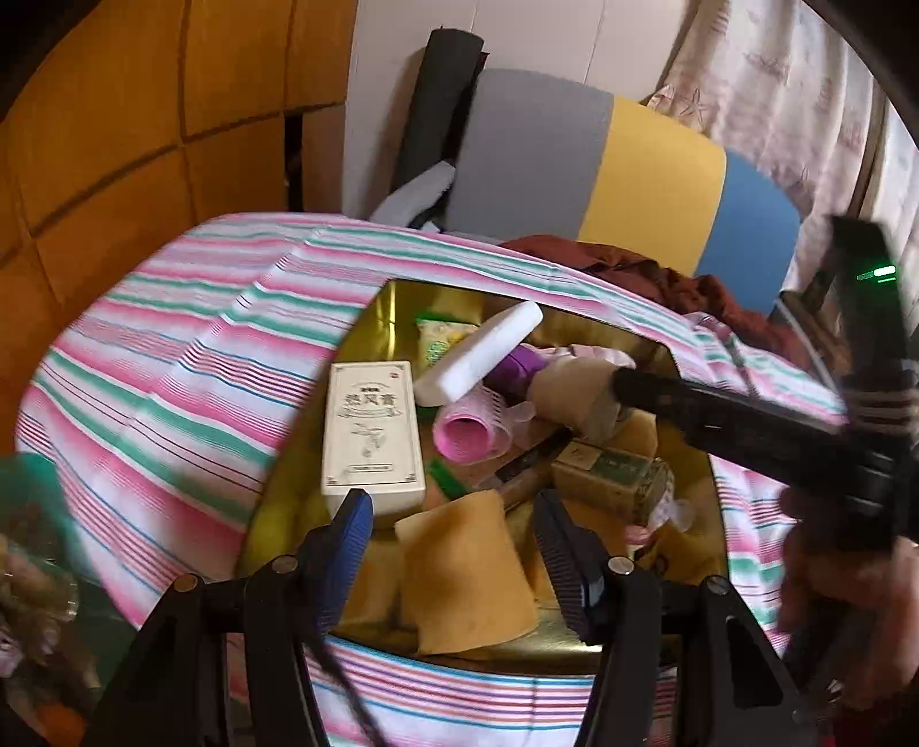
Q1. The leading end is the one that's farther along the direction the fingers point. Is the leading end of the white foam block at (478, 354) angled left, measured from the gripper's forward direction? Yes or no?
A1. No

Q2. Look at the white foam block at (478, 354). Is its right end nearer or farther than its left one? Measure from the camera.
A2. Farther

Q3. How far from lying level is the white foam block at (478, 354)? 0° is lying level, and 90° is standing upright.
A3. 14 deg

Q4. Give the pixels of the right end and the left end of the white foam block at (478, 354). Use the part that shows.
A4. (537, 303) and (418, 405)

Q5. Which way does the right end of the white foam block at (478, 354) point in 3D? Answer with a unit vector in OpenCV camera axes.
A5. [0.70, -0.61, 0.38]

